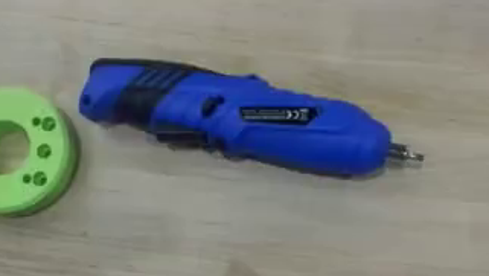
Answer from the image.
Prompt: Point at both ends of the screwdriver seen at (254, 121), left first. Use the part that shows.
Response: (82, 83) and (423, 158)

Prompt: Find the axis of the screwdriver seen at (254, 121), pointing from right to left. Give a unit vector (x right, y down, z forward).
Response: x=-0.96, y=-0.21, z=0.18

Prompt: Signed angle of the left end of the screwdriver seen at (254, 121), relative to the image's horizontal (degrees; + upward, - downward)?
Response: 12

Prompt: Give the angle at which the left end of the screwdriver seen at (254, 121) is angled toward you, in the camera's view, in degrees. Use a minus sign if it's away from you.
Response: -10

